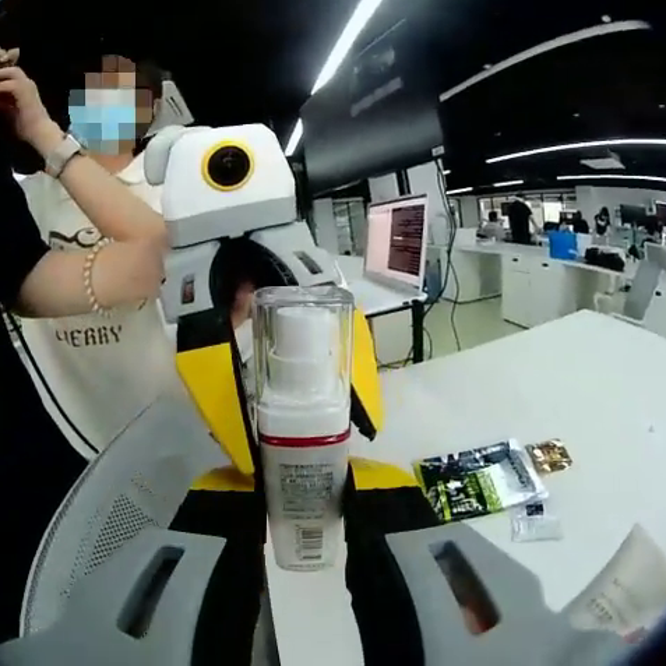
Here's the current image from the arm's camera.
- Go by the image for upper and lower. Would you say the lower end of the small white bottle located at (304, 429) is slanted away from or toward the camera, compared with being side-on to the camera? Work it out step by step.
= Ends: lower (302, 570); upper (306, 286)
Axis, upper to lower (right, down, forward): [-0.03, 0.99, 0.14]
Result: away from the camera
